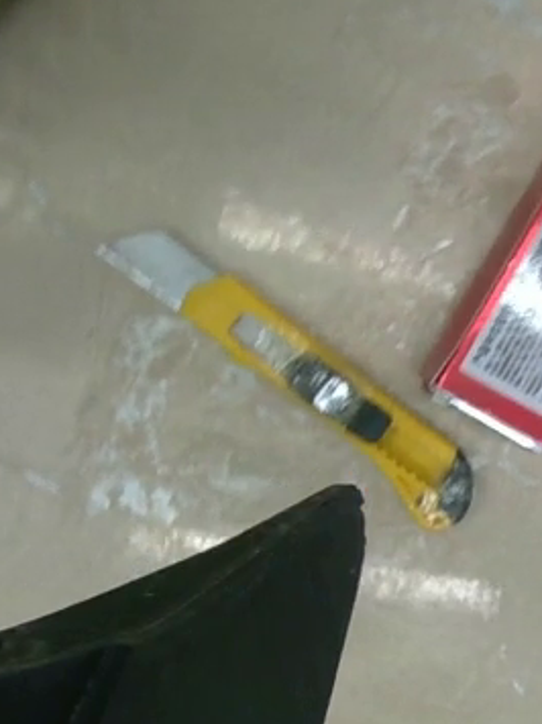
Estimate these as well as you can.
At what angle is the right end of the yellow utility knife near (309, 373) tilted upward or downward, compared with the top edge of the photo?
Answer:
38 degrees downward
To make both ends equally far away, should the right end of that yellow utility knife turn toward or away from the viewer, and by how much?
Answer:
turn it 3 degrees away from the viewer
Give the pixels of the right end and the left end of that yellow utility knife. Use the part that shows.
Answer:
(474, 501) and (120, 226)
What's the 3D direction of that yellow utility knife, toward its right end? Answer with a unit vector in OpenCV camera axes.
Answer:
(0.77, 0.63, -0.10)
